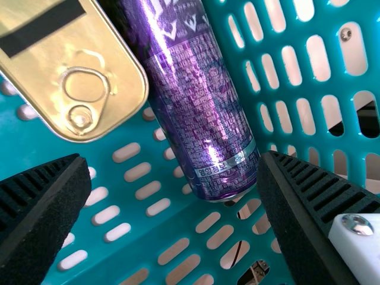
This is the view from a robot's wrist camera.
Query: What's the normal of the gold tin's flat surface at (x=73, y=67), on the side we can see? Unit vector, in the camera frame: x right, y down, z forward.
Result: x=0.33, y=0.13, z=-0.94
